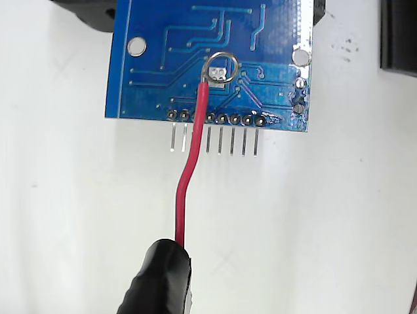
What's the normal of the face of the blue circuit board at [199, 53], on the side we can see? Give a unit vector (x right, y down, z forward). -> (-0.02, 0.08, -1.00)
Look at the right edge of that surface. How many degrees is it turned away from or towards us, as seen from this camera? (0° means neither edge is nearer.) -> 2° towards us
